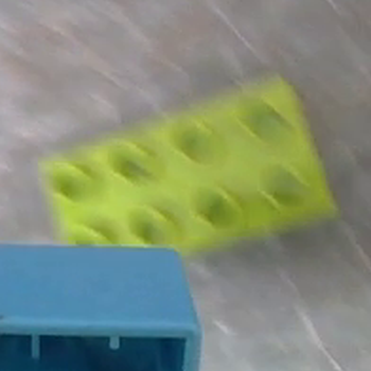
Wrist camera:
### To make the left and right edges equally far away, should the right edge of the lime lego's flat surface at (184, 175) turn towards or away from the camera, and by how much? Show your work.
Normal (right, down, forward): x=-0.22, y=0.01, z=-0.98
Result: Turn it 13° away from the camera.

